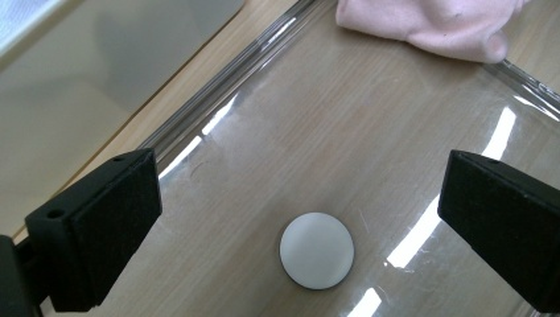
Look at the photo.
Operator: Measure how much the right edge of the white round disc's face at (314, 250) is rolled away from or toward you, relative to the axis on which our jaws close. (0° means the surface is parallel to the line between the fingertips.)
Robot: Toward by 3 degrees
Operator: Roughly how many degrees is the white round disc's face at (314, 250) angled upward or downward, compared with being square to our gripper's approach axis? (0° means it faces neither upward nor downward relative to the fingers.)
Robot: Up by 32 degrees
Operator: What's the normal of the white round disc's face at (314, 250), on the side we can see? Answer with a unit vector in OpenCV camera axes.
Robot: x=-0.05, y=-0.25, z=-0.97
